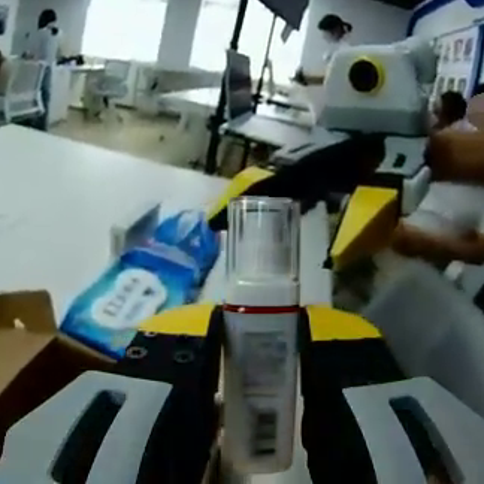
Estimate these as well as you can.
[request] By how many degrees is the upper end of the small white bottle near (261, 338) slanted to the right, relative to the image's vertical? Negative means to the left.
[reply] 3
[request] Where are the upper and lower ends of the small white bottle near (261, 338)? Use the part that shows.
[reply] (267, 198) and (254, 473)
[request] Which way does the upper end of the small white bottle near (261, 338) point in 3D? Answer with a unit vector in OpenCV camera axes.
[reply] [0.05, -1.00, 0.01]
